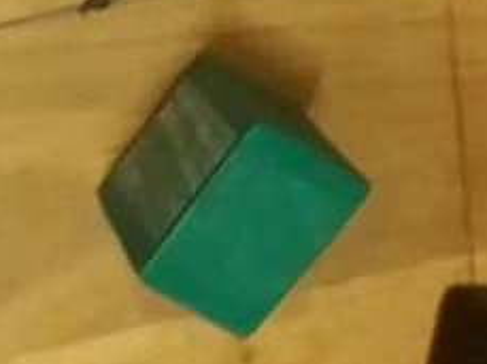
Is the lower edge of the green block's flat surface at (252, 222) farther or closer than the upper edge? farther
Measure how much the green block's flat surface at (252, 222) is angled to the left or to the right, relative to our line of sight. 11 deg right
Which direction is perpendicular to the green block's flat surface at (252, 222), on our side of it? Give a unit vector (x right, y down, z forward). [0.18, 0.34, -0.92]
